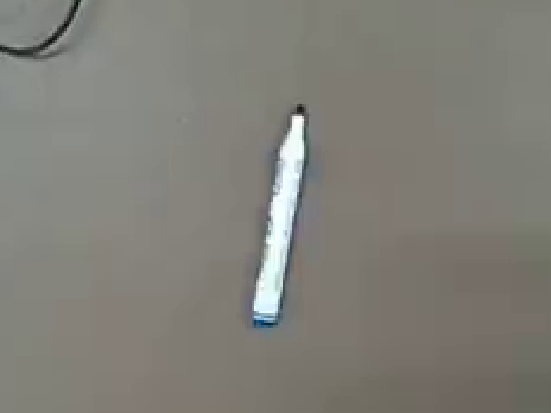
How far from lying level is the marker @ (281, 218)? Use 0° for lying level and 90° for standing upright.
2°.
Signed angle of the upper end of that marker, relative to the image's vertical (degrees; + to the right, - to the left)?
10
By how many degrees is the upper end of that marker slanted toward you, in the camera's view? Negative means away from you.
1
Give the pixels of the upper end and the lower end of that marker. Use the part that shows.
(300, 107) and (263, 327)
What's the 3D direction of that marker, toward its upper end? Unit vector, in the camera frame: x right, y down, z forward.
[0.17, -0.99, -0.01]
